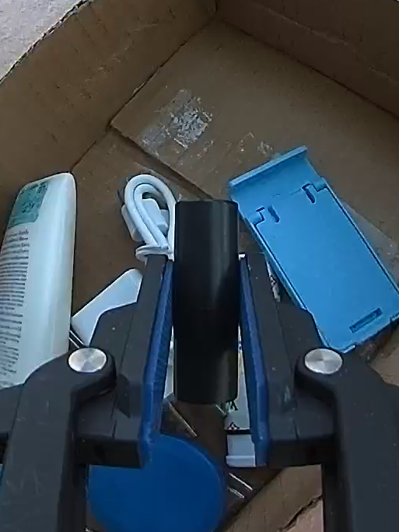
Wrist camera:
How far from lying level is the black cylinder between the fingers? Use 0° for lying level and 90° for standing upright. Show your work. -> Ends: upper column 202, row 201; lower column 206, row 404
Axis, lower to upper (right, down, forward): [-0.02, -1.00, -0.04]
Up: [-0.18, -0.22, -0.96]
Result: 15 degrees
